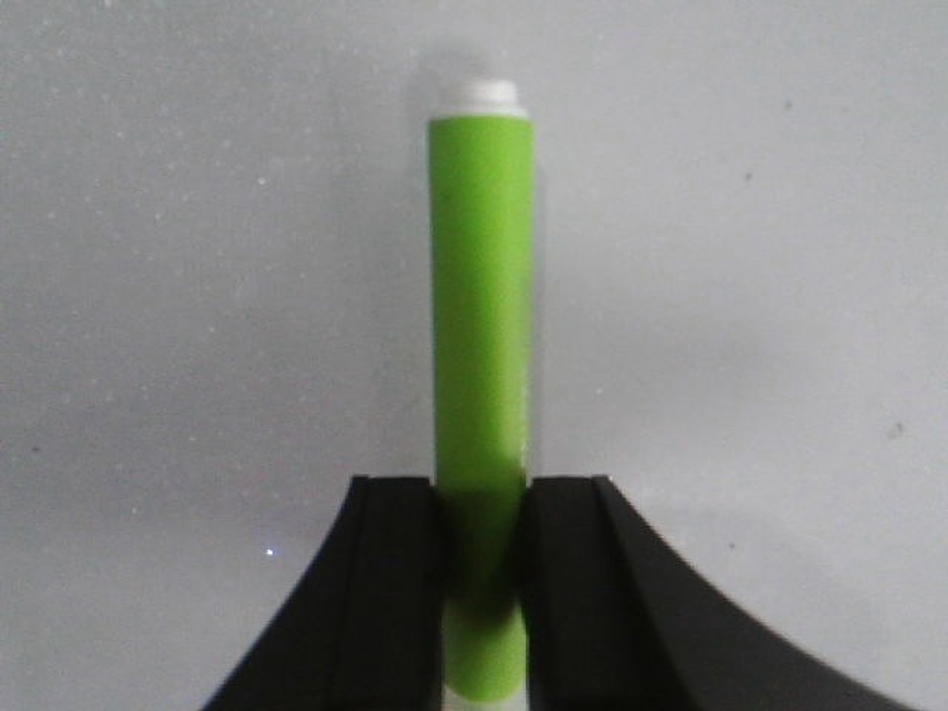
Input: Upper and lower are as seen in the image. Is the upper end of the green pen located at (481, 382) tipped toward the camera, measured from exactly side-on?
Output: yes
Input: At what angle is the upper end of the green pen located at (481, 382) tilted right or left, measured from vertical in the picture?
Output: 0 degrees
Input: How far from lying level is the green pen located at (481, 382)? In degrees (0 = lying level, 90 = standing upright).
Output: 6 degrees
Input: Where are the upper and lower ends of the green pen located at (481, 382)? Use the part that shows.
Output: (479, 80) and (483, 701)
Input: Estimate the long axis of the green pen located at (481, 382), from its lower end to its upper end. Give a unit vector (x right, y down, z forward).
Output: x=-0.01, y=-0.95, z=-0.32
